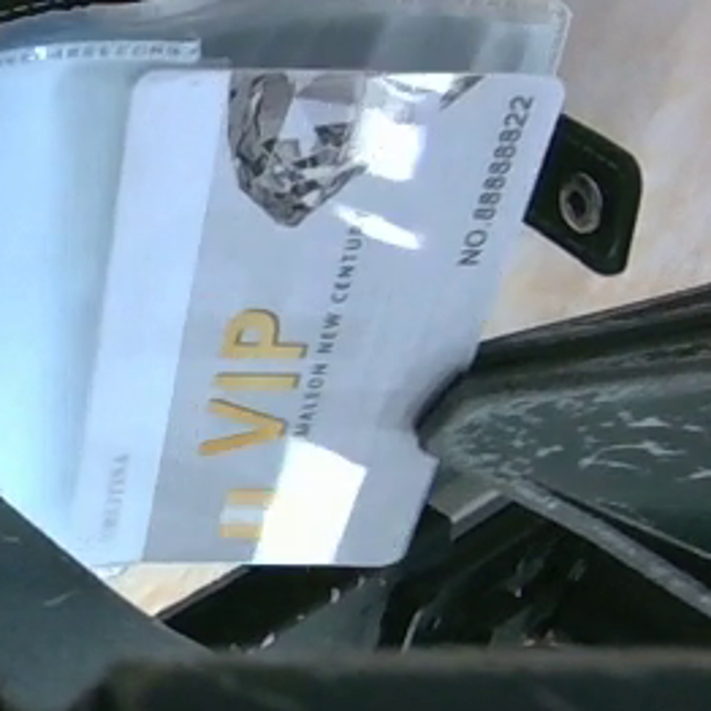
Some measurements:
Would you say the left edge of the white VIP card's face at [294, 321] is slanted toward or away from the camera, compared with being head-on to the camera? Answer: Toward
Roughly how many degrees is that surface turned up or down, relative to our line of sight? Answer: Down by 35°
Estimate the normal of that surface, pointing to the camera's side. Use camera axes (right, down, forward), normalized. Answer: x=0.29, y=0.58, z=-0.76
